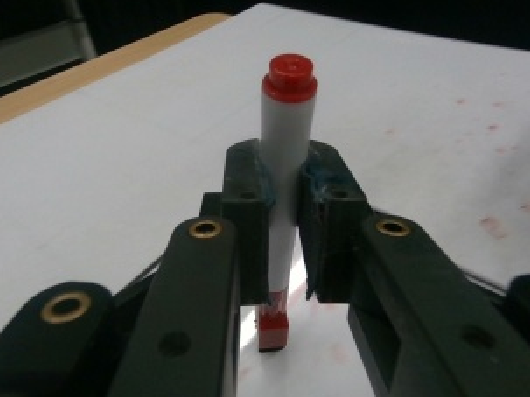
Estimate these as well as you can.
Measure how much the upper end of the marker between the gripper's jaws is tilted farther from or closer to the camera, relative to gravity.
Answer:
Farther by 11°.
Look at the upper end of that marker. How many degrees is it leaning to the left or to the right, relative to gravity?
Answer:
Right by 3°.
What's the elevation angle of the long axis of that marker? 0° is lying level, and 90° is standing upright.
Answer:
79°.
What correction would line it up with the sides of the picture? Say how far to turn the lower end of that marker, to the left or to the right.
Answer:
Turn it right by 3°.
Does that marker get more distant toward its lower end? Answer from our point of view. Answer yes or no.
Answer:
Yes.
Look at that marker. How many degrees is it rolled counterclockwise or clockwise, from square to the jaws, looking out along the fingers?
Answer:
CW by 1°.
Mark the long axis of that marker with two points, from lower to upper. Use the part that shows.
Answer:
(274,351) and (291,54)
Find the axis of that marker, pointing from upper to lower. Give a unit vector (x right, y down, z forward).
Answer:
(-0.02, 0.85, 0.53)
